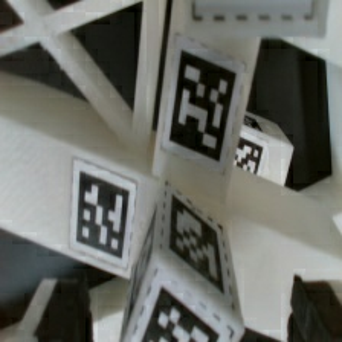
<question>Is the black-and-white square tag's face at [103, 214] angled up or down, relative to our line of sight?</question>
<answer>Down.</answer>
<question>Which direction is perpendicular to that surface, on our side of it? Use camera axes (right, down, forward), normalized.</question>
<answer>[-0.05, 0.42, -0.90]</answer>
